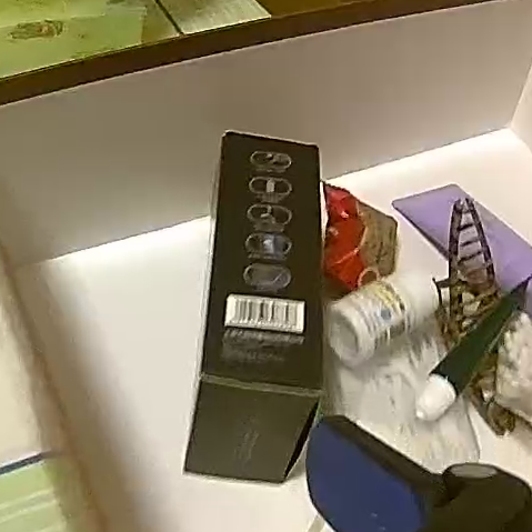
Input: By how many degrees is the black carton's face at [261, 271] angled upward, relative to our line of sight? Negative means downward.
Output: 39
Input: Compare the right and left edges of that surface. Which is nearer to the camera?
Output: the left edge
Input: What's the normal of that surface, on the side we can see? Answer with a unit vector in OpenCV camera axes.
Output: (0.15, -0.63, -0.76)
